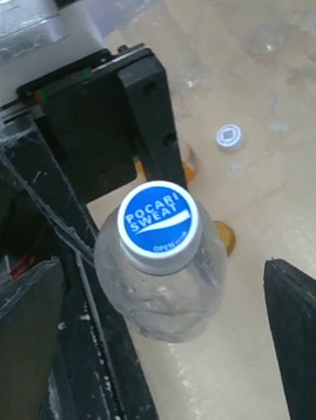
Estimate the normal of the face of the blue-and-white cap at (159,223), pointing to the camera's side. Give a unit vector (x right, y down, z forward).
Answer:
[-0.08, -0.27, -0.96]
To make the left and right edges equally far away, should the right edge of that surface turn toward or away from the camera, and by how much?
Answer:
turn it away from the camera by 4 degrees
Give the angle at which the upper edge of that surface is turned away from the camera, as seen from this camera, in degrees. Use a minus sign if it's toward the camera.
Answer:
14
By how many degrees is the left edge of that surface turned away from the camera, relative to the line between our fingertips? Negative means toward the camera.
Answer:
4
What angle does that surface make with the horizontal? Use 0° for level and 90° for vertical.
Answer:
24 degrees
